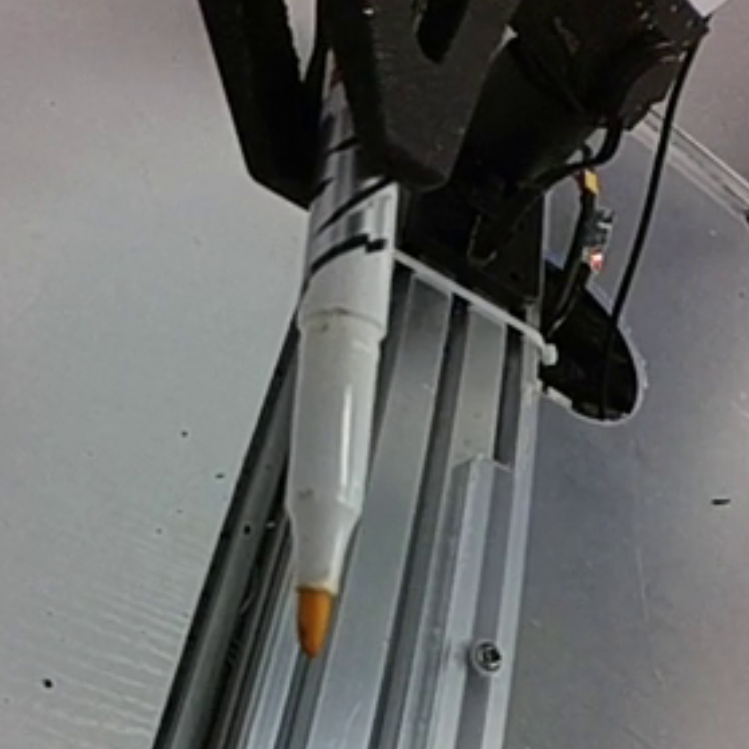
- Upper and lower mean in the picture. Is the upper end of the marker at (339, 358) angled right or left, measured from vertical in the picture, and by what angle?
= right by 5°
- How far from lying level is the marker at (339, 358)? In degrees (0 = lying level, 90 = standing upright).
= 19°
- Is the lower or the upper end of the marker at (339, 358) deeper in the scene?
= upper
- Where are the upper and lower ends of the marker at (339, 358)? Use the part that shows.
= (366, 60) and (311, 656)
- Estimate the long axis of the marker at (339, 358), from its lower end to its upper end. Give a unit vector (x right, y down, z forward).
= (0.08, -0.95, 0.32)
